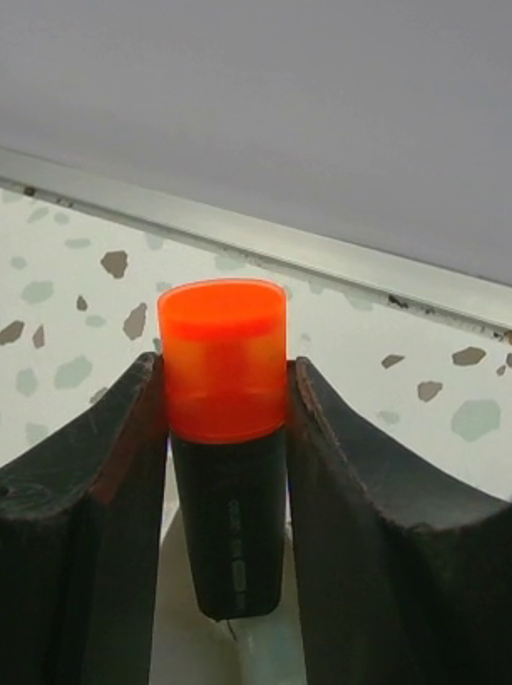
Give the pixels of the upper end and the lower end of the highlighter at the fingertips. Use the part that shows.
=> (222, 280) and (241, 617)
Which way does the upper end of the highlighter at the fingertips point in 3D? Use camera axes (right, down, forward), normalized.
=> x=-0.04, y=-0.92, z=-0.39
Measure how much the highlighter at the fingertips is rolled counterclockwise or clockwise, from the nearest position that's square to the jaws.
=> counterclockwise by 3°
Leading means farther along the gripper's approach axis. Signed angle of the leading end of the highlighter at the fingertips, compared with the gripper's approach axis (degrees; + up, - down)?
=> 58
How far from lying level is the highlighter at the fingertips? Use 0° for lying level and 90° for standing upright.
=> 47°
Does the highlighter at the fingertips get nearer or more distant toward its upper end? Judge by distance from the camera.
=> nearer
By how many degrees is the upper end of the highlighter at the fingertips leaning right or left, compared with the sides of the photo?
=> left by 3°
